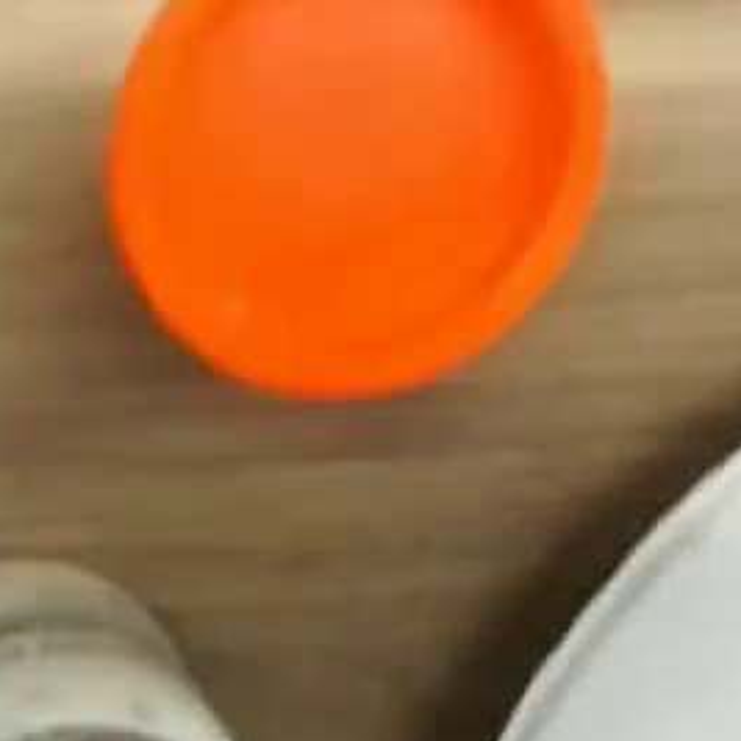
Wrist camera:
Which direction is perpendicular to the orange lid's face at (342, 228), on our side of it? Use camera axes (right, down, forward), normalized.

(0.27, 0.08, -0.96)

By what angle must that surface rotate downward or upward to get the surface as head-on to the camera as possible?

Turn it 1 degree up

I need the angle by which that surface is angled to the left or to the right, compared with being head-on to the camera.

15 degrees right

